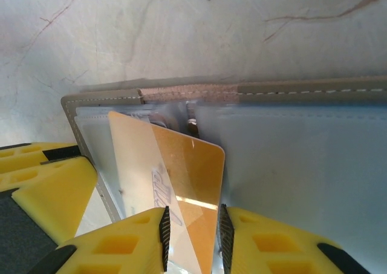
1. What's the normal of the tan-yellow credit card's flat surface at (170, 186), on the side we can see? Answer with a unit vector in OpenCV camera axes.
[-0.49, 0.45, -0.74]
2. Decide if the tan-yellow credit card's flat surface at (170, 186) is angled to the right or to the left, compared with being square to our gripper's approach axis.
To the left
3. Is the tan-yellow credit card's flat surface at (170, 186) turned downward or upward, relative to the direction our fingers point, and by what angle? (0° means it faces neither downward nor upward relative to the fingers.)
3 degrees downward
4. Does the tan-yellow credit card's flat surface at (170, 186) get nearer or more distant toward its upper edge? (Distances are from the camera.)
Nearer
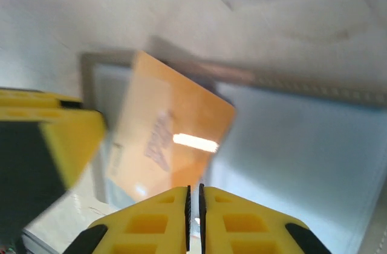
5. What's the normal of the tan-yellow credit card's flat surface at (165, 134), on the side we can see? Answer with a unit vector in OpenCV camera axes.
[-0.41, 0.28, -0.87]
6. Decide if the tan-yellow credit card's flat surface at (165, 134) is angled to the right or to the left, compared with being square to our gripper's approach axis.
To the left
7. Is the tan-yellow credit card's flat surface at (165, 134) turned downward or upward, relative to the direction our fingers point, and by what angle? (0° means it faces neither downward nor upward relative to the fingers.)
13 degrees upward
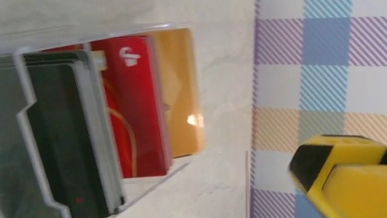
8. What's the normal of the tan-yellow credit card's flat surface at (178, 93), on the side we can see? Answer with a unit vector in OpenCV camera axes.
[0.23, 0.28, -0.93]
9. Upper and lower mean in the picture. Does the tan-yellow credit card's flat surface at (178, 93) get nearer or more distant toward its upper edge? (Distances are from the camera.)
Nearer
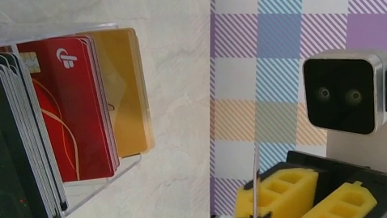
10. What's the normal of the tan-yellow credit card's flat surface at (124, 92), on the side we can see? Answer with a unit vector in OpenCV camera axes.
[0.32, 0.30, -0.90]
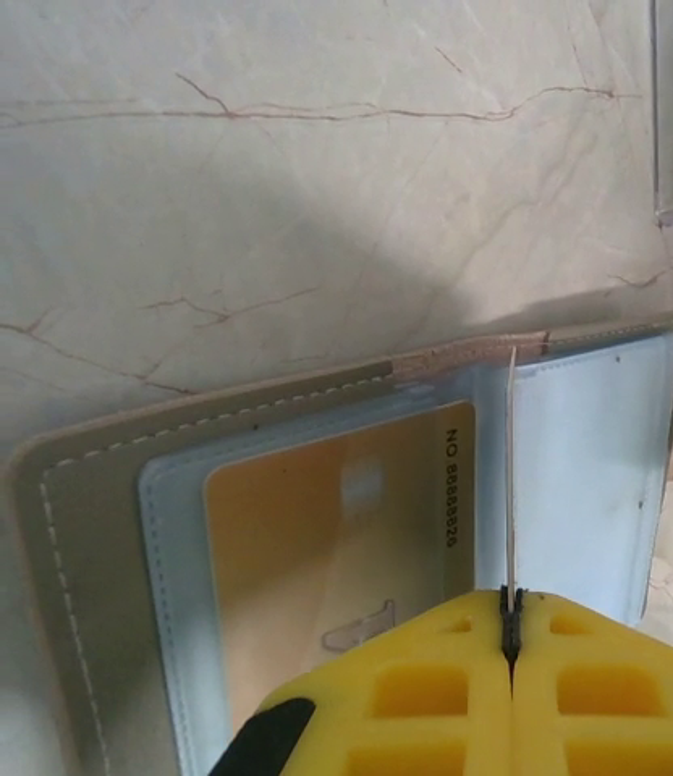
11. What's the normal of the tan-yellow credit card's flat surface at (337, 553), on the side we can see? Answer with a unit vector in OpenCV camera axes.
[0.55, 0.21, -0.81]
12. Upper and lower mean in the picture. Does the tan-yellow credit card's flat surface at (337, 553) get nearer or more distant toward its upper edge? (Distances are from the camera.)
Nearer
